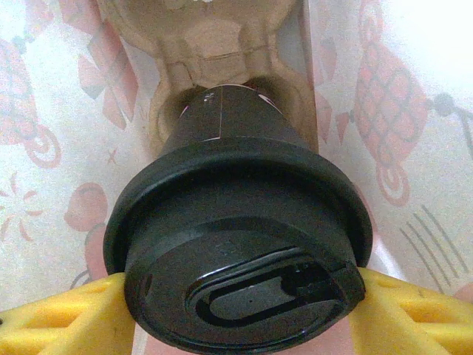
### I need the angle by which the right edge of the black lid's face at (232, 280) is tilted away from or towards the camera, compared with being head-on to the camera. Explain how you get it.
Normal (right, down, forward): [0.02, 0.52, -0.86]
Result: 1° away from the camera

